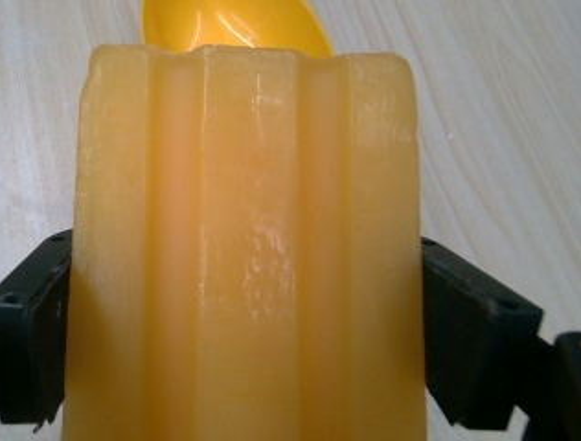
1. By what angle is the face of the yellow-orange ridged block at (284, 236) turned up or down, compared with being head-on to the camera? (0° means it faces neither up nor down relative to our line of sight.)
Up by 3°
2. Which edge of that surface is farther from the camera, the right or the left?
The right edge
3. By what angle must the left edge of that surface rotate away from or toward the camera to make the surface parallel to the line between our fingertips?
Turn it toward the camera by 1°
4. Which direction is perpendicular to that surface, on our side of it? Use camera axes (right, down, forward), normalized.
[0.22, -0.09, -0.97]
